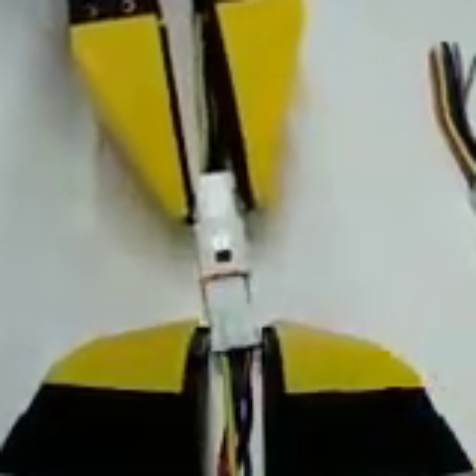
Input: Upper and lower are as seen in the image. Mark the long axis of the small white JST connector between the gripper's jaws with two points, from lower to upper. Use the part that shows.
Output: (234, 350) and (212, 173)
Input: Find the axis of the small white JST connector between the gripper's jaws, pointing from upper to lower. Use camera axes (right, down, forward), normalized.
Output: (0.13, 0.99, -0.12)
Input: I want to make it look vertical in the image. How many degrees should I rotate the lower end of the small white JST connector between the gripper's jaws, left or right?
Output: turn it left by 7 degrees
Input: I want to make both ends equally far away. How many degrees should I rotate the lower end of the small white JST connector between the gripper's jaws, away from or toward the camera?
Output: turn it away from the camera by 5 degrees
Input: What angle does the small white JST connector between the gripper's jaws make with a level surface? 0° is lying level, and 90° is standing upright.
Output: 29 degrees
